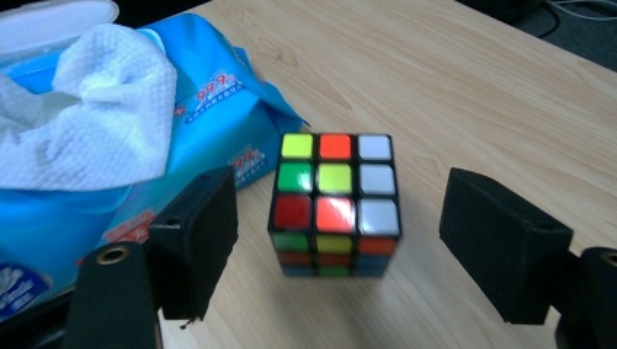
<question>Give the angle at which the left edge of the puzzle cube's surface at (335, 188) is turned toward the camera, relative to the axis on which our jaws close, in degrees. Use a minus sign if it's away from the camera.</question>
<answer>-4</answer>
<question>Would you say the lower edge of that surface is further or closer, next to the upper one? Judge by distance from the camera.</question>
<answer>closer</answer>
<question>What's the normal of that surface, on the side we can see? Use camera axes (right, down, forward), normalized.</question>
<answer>[-0.05, -0.56, -0.82]</answer>
